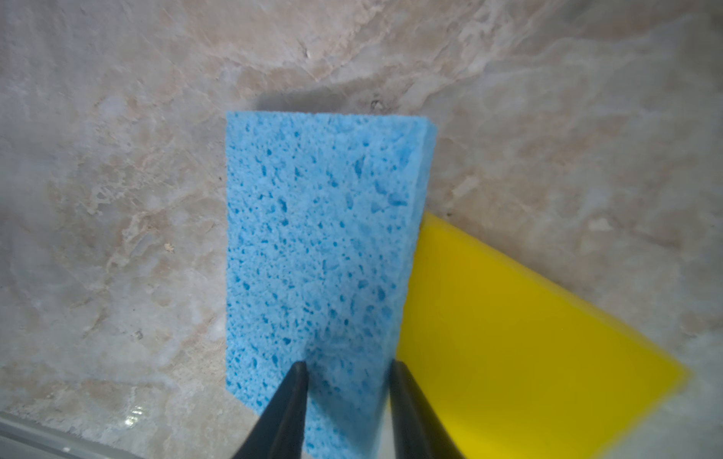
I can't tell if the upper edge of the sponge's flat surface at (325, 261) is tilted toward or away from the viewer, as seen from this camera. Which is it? toward the viewer
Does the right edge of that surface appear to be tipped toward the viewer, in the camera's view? yes
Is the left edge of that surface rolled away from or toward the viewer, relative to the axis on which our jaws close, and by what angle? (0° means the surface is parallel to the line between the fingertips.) away from the viewer by 29 degrees
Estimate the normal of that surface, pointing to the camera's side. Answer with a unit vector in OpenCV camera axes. x=-0.44, y=0.15, z=-0.89
